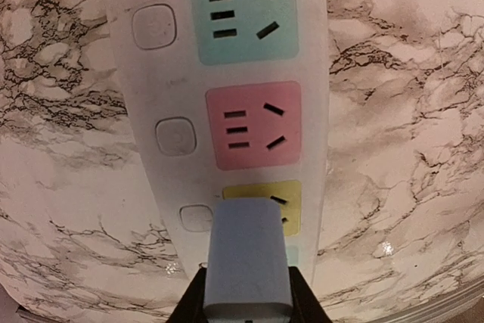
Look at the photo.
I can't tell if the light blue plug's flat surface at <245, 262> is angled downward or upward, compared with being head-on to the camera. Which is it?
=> up
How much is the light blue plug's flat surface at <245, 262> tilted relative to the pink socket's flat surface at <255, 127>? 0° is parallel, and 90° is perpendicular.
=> 86 degrees
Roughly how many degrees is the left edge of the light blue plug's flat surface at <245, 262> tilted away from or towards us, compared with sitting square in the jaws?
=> 1 degree towards
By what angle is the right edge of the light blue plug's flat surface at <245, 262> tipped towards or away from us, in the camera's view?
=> 1 degree towards
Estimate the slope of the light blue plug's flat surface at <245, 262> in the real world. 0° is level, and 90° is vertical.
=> 85 degrees
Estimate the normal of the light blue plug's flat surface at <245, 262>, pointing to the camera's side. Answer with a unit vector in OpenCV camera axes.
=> x=-0.02, y=-0.82, z=-0.58
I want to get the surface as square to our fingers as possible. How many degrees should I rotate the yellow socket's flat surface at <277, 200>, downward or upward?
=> turn it 2 degrees up
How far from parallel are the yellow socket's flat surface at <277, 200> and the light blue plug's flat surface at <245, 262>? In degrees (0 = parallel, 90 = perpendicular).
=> 85 degrees
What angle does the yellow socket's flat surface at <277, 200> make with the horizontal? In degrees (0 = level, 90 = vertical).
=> 1 degree
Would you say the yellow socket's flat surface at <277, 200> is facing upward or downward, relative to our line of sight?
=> down
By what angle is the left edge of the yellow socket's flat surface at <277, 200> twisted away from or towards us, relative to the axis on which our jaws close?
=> 2 degrees towards
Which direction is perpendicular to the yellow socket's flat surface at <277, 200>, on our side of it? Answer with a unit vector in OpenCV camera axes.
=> x=0.02, y=0.50, z=-0.86
